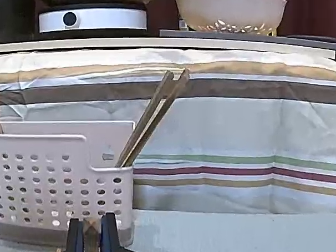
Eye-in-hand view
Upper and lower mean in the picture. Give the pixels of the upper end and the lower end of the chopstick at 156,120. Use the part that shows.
189,70 and 123,169

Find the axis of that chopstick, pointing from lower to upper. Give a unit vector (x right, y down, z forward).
(0.49, -0.68, -0.54)

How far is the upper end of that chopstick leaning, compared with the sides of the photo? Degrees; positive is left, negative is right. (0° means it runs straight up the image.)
-34

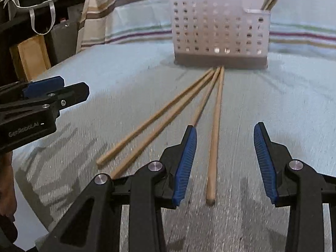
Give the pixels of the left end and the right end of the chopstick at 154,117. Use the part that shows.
97,165 and 212,69

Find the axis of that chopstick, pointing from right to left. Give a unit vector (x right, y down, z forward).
(-0.63, 0.59, -0.51)

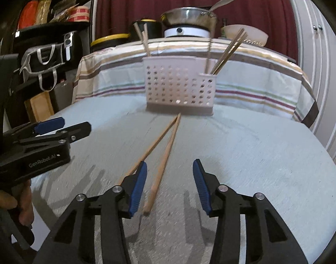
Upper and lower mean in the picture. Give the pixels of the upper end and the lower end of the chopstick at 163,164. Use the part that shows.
180,113 and 145,215

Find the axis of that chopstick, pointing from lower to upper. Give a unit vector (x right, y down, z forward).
(0.21, -0.51, 0.83)

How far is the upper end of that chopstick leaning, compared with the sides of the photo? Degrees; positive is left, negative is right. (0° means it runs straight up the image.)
-19

